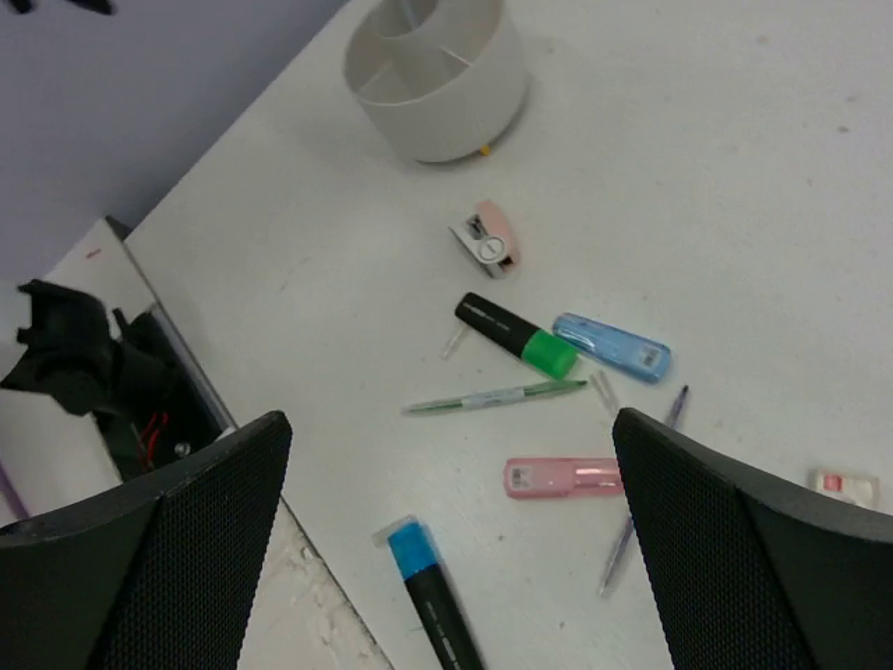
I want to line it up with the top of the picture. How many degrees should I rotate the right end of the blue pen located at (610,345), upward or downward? Turn it upward by 24 deg.
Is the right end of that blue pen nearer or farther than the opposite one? Nearer.
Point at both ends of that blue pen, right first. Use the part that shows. (667,370) and (555,320)
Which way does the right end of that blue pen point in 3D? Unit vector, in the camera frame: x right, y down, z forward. [0.72, 0.38, -0.58]
